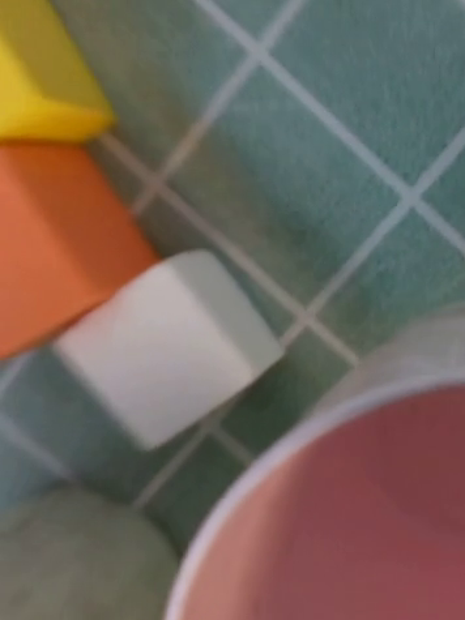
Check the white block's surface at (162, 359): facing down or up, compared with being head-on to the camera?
Down.
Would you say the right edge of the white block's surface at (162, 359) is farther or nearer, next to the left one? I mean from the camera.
Nearer.
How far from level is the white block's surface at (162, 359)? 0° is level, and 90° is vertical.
2 degrees.
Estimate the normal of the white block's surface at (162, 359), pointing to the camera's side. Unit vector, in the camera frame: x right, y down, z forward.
x=-0.28, y=0.25, z=-0.93
